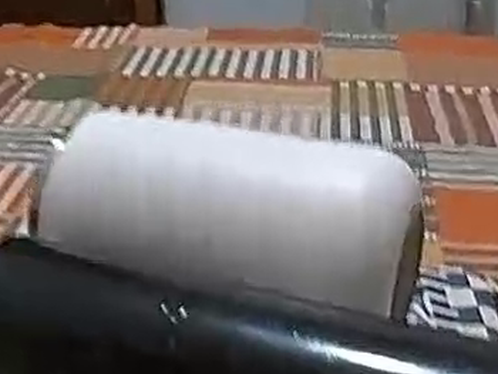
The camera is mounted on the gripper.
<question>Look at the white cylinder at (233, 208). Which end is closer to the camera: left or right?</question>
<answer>the right end</answer>
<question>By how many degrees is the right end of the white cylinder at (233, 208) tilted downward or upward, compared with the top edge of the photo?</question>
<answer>10 deg downward</answer>
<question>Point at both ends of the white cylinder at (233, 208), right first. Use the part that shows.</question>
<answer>(423, 242) and (41, 175)</answer>
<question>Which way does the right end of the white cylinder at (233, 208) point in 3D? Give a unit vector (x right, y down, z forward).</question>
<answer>x=0.95, y=0.15, z=-0.28</answer>
